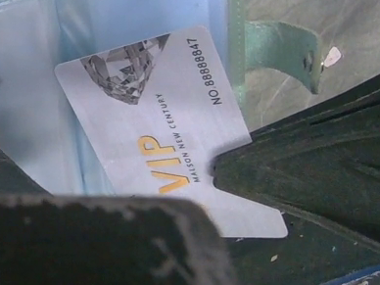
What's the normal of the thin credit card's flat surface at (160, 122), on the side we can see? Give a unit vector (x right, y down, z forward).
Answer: x=-0.08, y=0.55, z=-0.83
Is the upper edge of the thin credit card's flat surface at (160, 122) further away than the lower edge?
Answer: no
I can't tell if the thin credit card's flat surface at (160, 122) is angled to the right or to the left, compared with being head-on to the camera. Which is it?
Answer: to the left
